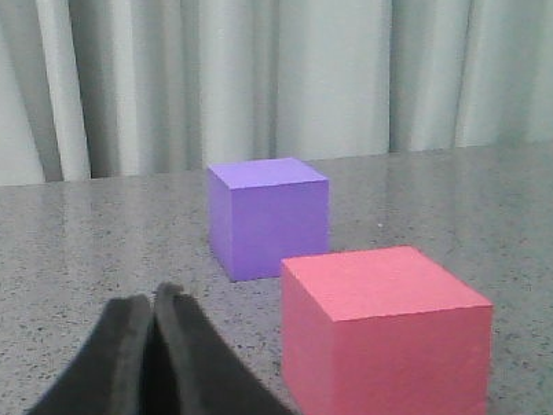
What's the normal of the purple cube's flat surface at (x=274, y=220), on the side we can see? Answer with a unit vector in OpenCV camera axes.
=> x=0.31, y=0.30, z=-0.90
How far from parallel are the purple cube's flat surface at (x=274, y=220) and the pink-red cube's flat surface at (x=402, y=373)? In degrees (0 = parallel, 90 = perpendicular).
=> 2°.
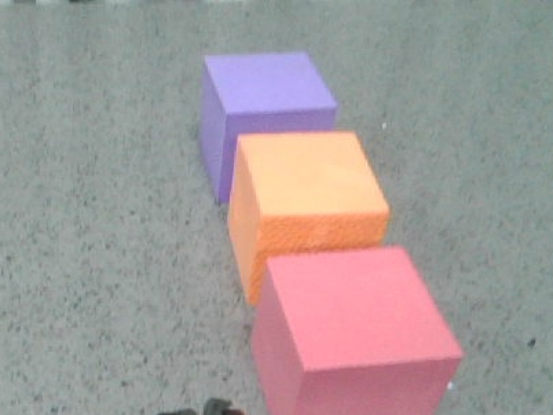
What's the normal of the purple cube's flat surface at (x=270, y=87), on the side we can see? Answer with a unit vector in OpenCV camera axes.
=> x=0.12, y=-0.78, z=-0.62
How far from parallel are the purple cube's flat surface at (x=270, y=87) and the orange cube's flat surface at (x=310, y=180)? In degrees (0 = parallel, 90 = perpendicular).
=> 0°.
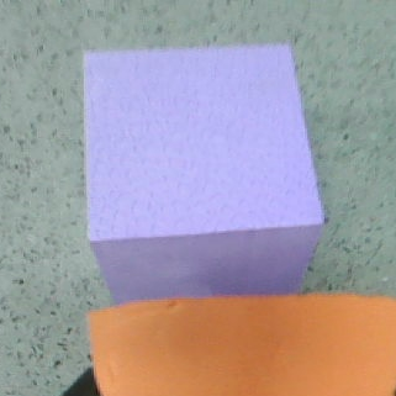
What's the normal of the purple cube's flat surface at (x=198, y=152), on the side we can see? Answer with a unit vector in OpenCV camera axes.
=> x=-0.03, y=-0.51, z=-0.86
